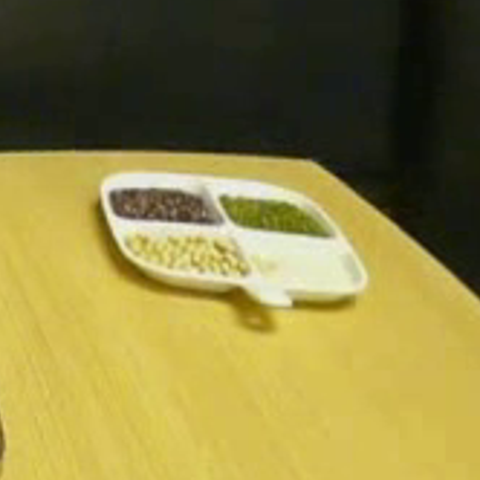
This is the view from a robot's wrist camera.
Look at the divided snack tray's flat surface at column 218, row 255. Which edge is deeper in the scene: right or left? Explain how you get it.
Normal (right, down, forward): [0.16, -0.88, -0.44]
Result: The right edge
